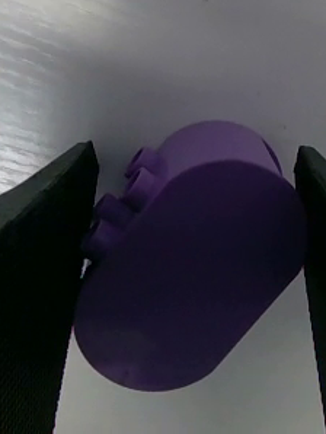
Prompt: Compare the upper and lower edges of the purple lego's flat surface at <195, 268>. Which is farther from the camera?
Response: The lower edge

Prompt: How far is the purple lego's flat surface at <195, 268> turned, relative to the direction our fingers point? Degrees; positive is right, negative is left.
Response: 8

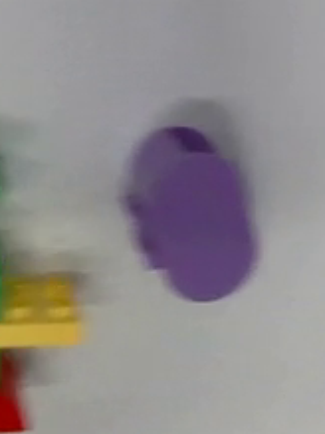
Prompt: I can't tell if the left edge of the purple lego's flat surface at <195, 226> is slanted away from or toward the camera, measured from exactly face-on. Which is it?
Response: Toward the camera

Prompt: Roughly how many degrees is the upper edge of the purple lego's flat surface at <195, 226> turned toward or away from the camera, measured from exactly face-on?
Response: Toward the camera by 26 deg

